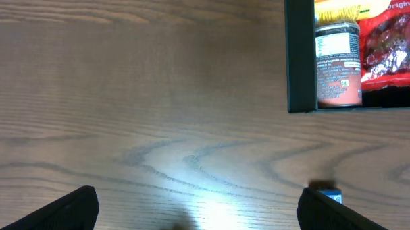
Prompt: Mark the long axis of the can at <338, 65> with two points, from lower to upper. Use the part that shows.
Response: <338, 107> and <338, 21>

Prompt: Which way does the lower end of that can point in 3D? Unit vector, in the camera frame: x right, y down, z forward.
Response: [0.00, 1.00, -0.02]

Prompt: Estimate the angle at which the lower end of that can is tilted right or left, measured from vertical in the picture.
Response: 0 deg

